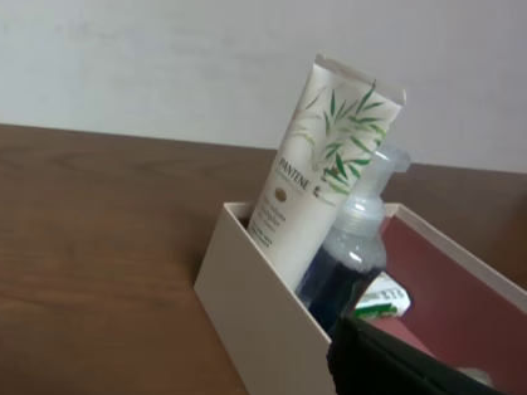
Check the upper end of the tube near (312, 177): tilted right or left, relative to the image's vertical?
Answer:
Right.
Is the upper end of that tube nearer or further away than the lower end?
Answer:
Nearer.
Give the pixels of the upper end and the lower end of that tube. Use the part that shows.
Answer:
(364, 67) and (264, 277)
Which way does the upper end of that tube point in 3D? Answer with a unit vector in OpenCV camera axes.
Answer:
x=0.34, y=-0.85, z=-0.41
